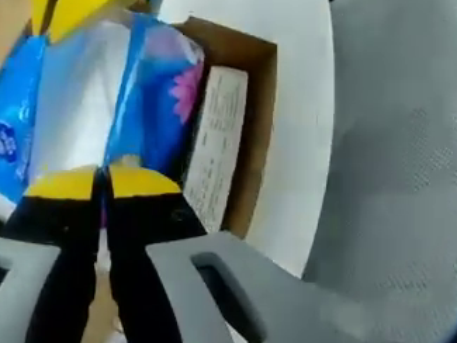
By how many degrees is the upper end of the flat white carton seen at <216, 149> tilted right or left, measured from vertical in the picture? 11° right
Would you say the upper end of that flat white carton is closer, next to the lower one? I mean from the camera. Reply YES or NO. NO
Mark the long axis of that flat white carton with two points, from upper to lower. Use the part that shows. <228, 66> and <197, 230>
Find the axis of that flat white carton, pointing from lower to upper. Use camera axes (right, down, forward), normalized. [0.15, -0.97, 0.20]
